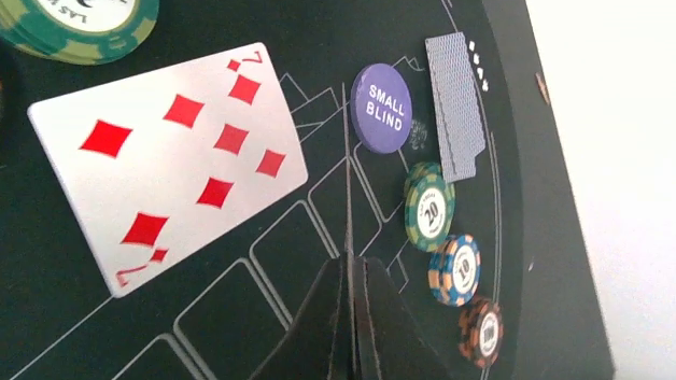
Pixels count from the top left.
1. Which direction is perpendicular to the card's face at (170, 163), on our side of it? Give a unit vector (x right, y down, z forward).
x=0.71, y=0.03, z=-0.71
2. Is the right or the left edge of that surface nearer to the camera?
The left edge
